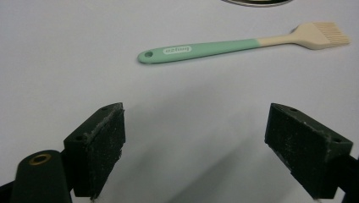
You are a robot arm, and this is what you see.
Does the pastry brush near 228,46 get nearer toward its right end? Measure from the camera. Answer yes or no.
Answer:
no
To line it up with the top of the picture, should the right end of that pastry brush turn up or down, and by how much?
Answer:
turn it down by 8 deg
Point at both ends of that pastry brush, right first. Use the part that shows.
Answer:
351,29 and 137,58
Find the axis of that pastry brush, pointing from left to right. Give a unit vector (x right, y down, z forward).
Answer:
(0.98, -0.17, 0.13)
